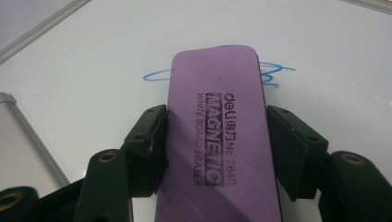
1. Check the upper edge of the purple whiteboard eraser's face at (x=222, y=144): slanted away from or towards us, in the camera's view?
Away.
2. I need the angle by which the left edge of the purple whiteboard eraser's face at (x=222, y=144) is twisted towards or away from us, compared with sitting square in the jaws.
Away by 9°.
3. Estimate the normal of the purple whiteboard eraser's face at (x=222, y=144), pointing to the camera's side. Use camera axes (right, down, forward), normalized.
(-0.14, -0.42, -0.90)
